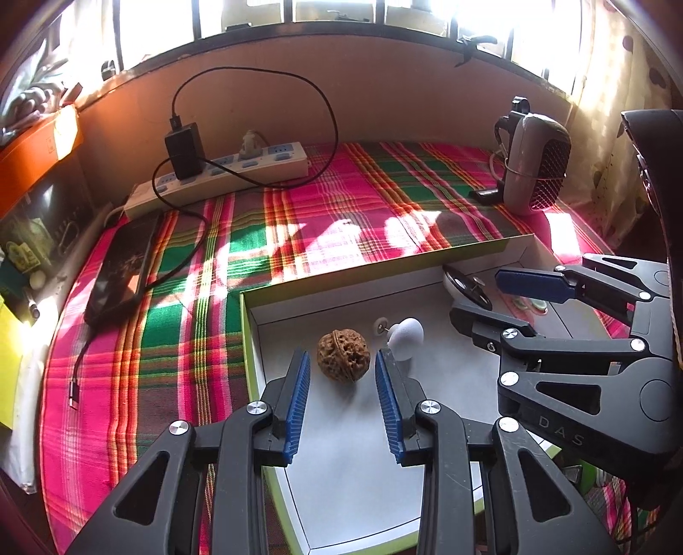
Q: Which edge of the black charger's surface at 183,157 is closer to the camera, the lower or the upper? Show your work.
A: Normal (right, down, forward): x=0.36, y=0.69, z=-0.63
Result: The upper edge.
